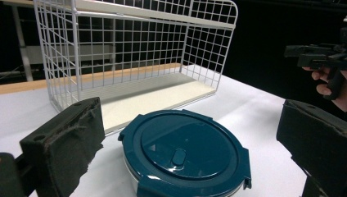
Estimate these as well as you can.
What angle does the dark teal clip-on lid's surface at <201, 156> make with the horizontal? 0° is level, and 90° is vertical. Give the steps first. Normal (right, down, forward): (0.16, -0.89, -0.43)
Up: (0.17, -0.88, -0.45)
Result: 1 deg.
